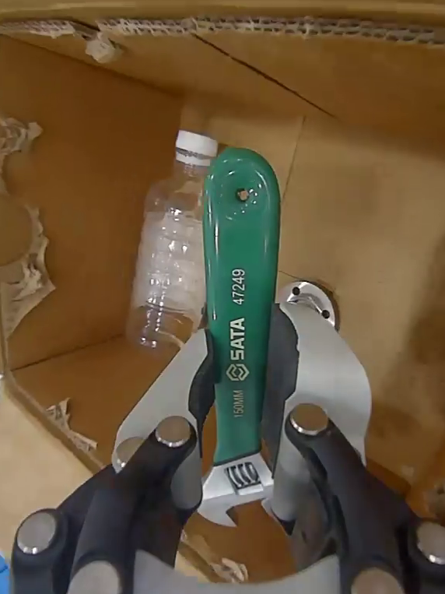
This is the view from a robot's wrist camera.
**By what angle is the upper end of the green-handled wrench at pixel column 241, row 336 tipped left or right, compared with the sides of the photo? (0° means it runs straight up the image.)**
right by 1 degree

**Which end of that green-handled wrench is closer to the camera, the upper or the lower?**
upper

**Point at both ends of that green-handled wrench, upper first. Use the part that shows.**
column 242, row 149 and column 239, row 525

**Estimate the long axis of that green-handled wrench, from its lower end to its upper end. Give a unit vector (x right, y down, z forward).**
[-0.01, -0.93, -0.37]

